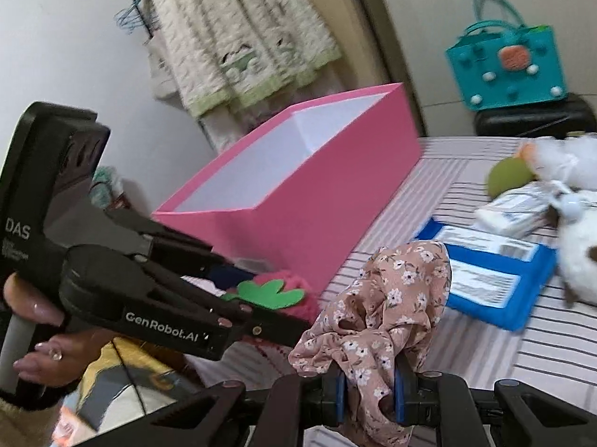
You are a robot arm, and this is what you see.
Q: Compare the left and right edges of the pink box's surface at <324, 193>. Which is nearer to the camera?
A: Left
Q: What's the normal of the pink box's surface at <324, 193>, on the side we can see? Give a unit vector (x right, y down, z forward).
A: x=0.70, y=0.03, z=-0.71
